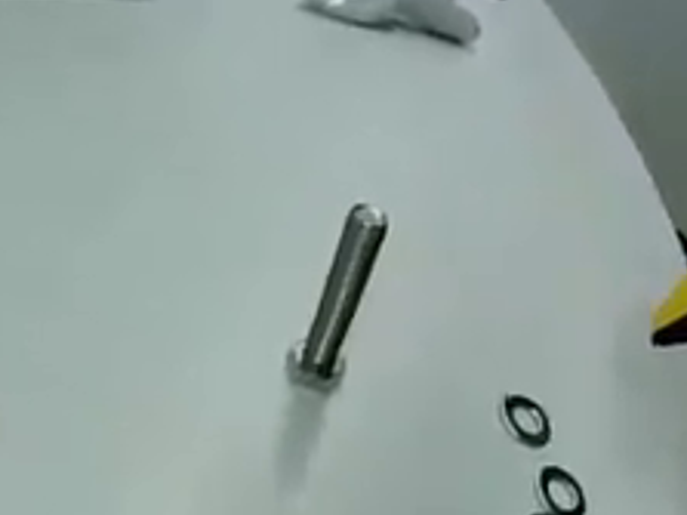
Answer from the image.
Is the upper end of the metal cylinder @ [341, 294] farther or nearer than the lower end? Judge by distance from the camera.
Nearer
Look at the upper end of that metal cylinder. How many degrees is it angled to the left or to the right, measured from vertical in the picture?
Right by 20 degrees
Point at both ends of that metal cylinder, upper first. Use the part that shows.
[373, 206] and [308, 382]
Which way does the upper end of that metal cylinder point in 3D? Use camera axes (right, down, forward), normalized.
[0.28, -0.75, -0.61]
